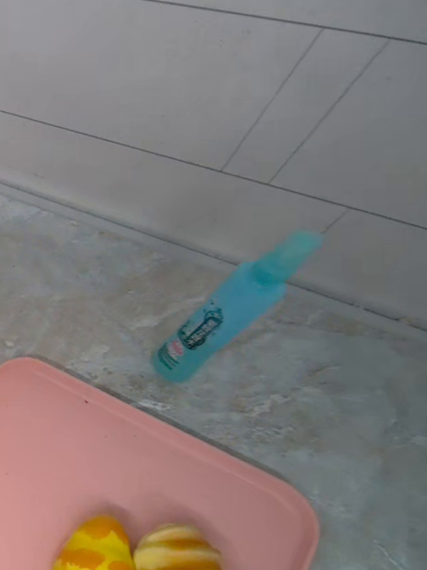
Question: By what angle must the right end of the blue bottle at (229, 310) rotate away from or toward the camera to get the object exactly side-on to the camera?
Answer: turn it away from the camera by 45 degrees

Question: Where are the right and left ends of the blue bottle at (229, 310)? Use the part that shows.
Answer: (315, 232) and (159, 375)

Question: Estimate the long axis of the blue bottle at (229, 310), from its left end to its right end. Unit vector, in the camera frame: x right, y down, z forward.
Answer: (0.44, -0.59, -0.68)

